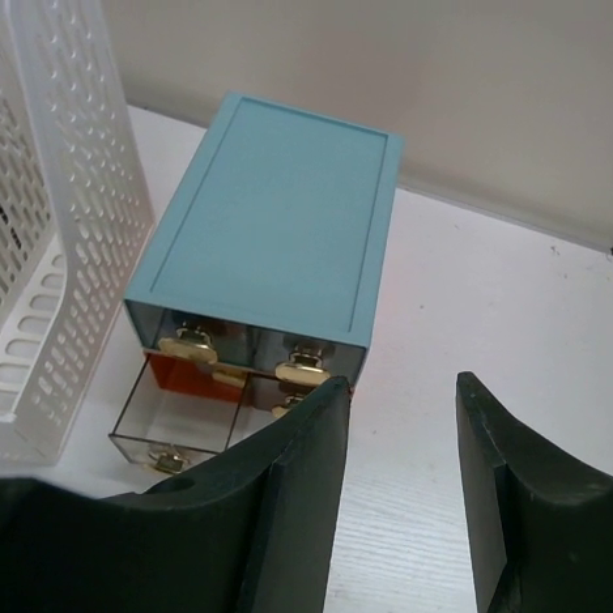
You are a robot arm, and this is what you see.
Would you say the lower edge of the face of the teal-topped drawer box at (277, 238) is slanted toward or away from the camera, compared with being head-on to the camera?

Toward.

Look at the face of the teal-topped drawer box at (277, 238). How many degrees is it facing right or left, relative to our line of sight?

3° right.

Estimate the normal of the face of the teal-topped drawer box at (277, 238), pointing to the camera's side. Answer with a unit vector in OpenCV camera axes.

(0.07, -0.54, -0.84)

